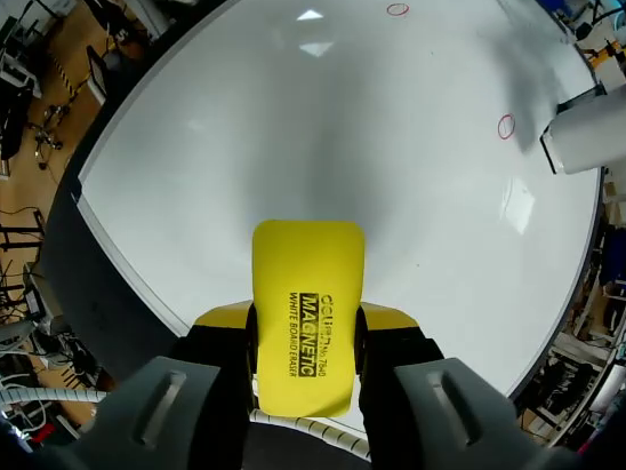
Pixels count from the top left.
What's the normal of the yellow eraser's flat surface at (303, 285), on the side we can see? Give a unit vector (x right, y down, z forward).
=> [0.03, -0.12, -0.99]
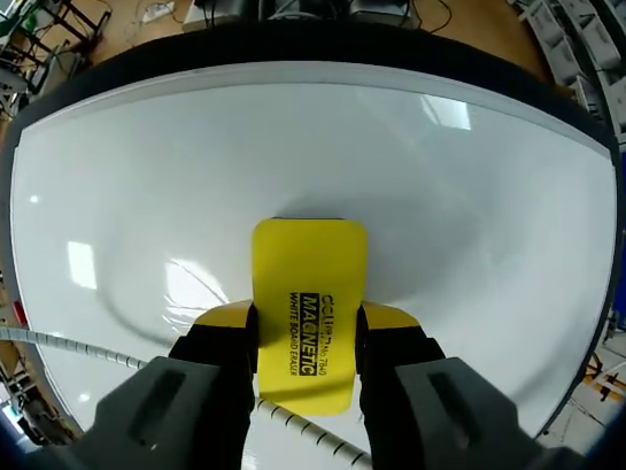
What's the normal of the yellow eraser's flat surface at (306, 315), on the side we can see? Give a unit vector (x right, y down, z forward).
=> [0.04, 0.04, -1.00]
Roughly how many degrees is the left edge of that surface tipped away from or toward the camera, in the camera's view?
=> 1 deg toward
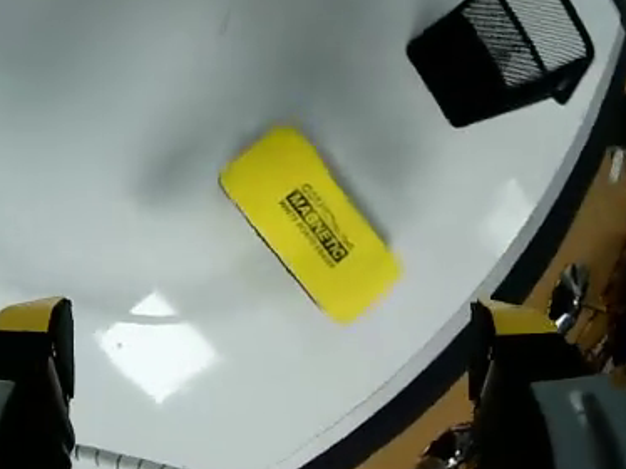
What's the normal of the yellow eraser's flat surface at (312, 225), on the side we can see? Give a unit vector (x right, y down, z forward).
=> [0.25, 0.08, -0.96]
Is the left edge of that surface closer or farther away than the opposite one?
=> closer
